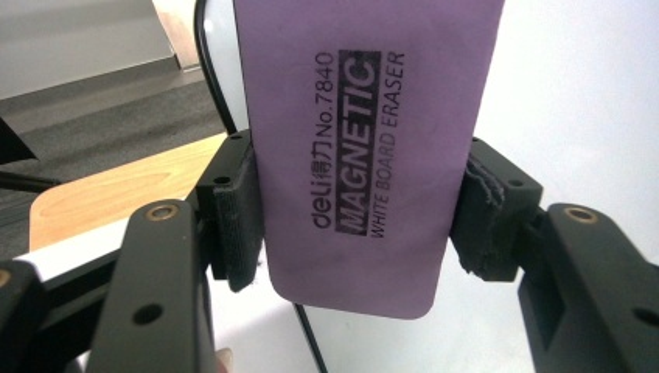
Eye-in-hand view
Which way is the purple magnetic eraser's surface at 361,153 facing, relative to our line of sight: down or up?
Down
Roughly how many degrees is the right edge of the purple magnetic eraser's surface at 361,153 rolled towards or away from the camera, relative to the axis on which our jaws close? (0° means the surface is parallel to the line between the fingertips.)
8° towards
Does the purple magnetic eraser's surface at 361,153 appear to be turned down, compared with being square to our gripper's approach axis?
Yes
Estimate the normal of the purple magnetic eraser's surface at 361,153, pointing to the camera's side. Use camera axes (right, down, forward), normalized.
x=-0.14, y=0.44, z=-0.89
